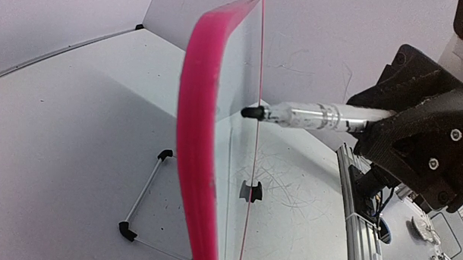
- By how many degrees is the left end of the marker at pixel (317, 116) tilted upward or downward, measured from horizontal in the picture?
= 3 degrees upward
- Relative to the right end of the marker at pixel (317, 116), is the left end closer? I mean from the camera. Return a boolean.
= true
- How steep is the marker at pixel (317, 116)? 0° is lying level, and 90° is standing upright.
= 15 degrees
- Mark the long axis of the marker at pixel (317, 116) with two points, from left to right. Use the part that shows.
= (240, 113) and (393, 122)
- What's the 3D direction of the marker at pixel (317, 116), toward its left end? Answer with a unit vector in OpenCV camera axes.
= [-0.93, 0.00, -0.36]
